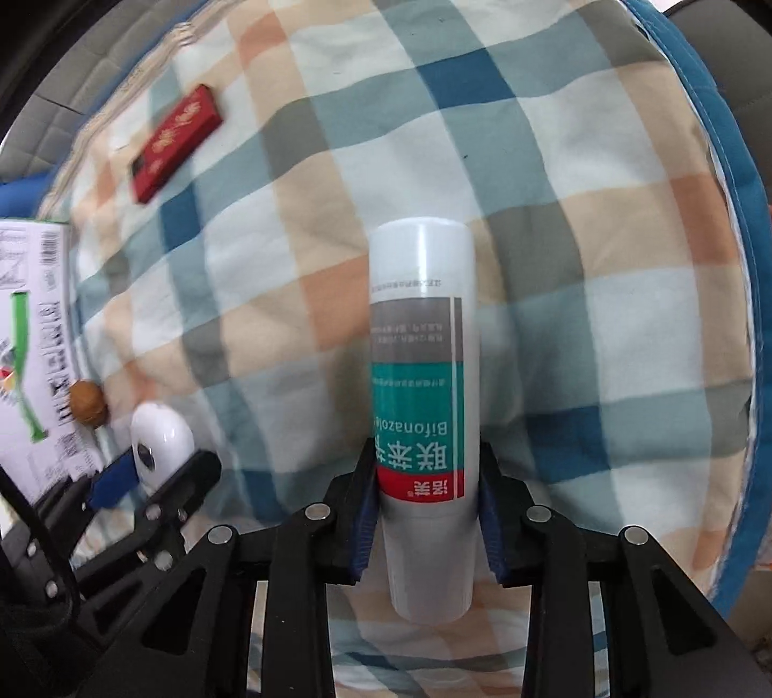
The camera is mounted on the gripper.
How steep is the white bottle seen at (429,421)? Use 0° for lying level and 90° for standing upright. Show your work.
Ends: upper (422,217); lower (435,623)
Axis, lower to upper (right, down, forward): x=-0.04, y=-1.00, z=-0.05
Up: x=-0.25, y=0.19, z=-0.95
Result: 8°
